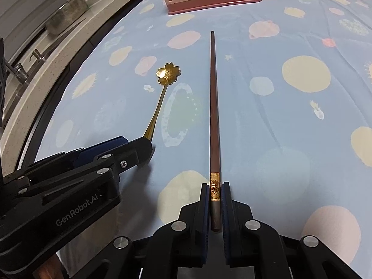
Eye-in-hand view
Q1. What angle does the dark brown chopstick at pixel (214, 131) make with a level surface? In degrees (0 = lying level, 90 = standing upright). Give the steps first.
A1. Ends: lower (216, 232); upper (212, 30)
Axis, upper to lower (right, down, forward): [-0.06, 0.85, -0.52]
Up: [-0.35, -0.46, -0.81]
Result: 3 degrees

